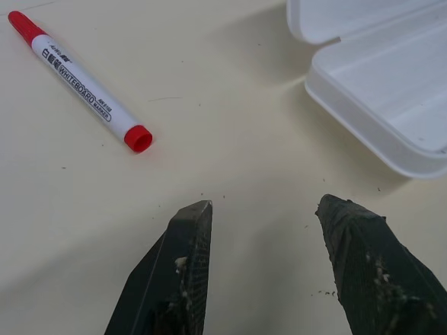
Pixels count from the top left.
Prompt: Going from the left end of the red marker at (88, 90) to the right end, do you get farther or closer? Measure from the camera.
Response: closer

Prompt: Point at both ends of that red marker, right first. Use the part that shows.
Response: (146, 148) and (10, 13)

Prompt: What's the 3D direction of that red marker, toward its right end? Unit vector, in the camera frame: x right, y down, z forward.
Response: [0.69, 0.63, -0.36]

